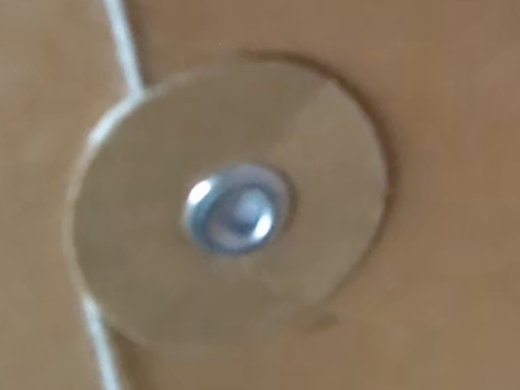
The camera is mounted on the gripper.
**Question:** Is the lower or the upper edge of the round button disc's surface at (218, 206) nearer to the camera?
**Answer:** Upper.

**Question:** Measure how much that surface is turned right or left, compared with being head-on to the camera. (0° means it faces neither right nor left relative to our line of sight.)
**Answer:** 3 degrees left.

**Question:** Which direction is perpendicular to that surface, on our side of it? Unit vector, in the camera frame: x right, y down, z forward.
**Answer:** (0.00, 0.41, -0.91)

